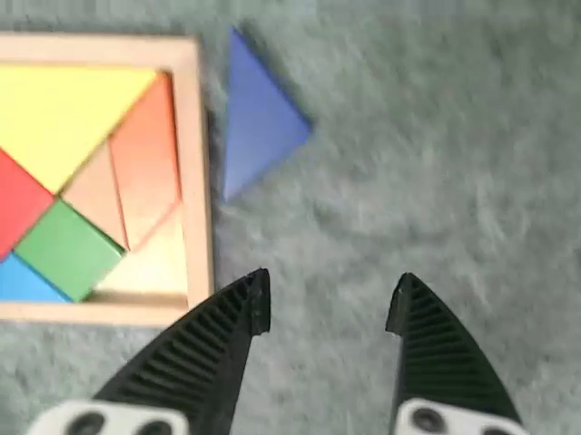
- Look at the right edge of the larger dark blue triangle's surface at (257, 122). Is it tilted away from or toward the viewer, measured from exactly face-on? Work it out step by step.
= Normal (right, down, forward): [-0.07, 0.33, -0.94]
Result: Toward.
